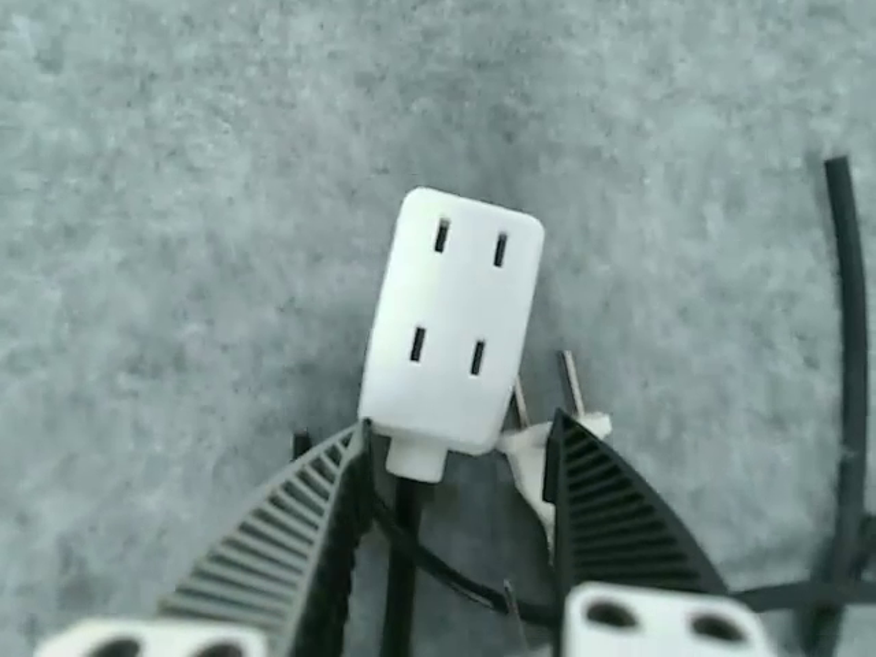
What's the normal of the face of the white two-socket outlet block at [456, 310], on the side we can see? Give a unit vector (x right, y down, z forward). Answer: (0.03, -0.06, -1.00)
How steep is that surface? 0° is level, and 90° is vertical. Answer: 11 deg
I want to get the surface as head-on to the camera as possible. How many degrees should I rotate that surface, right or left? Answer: Turn it left by 4 deg
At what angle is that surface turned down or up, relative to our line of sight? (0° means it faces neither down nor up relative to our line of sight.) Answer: Up by 5 deg
